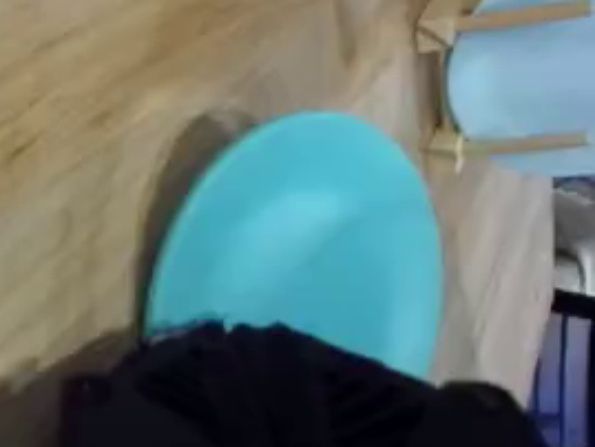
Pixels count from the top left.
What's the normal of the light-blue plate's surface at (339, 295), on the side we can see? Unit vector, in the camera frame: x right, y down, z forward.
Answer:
x=0.67, y=0.11, z=-0.73
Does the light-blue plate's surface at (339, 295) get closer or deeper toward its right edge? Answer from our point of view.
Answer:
Deeper
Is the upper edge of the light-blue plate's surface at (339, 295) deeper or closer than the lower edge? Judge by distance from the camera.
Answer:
Closer
